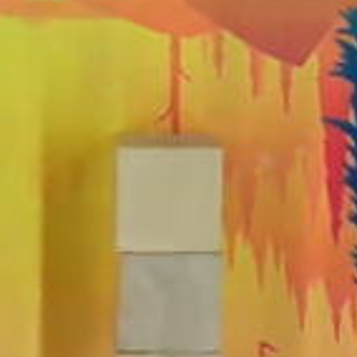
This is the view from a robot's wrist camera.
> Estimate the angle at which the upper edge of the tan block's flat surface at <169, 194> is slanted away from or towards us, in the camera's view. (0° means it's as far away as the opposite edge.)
Towards by 8 degrees.
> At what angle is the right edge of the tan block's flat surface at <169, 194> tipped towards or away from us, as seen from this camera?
Away by 4 degrees.
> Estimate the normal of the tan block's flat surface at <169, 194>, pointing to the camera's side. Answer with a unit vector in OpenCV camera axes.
x=0.07, y=0.12, z=-0.99
